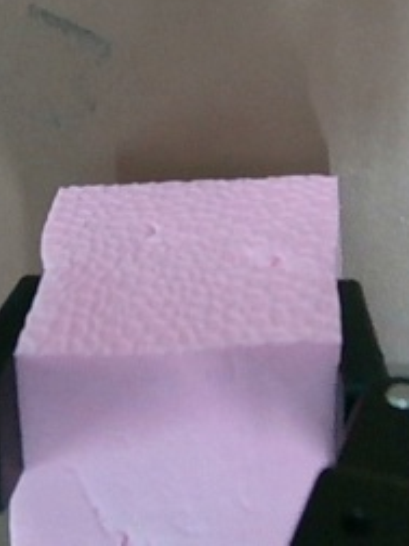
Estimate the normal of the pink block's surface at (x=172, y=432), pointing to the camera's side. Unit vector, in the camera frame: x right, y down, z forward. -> x=-0.06, y=0.44, z=-0.89
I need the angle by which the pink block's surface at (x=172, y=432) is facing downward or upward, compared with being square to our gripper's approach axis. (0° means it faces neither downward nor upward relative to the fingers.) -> down by 6°
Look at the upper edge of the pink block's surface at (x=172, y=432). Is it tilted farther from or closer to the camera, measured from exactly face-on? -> closer
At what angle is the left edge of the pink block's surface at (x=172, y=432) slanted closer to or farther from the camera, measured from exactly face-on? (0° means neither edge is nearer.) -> farther by 7°
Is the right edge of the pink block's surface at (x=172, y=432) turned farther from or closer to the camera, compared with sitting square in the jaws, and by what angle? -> closer by 1°
